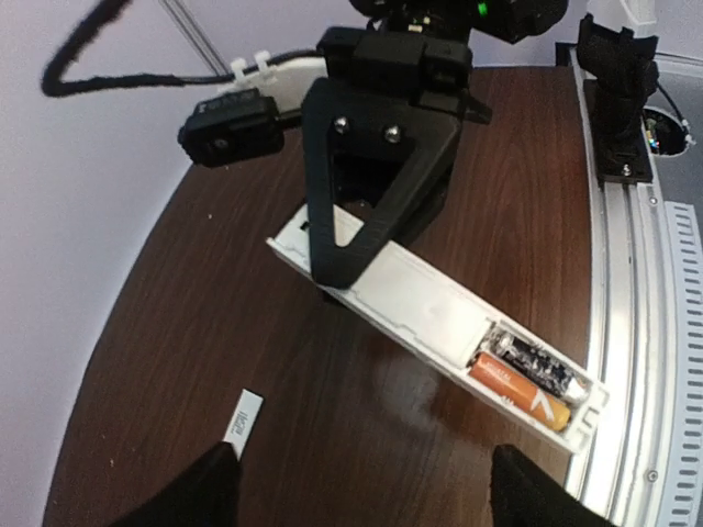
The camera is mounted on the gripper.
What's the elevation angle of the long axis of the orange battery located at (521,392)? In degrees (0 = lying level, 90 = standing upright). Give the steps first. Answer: Ends: left (474,361); right (567,423)
Axis, right to left (right, down, forward): x=-0.79, y=-0.53, z=0.31
Up: x=-0.37, y=-0.50, z=-0.78
Result: 18 degrees
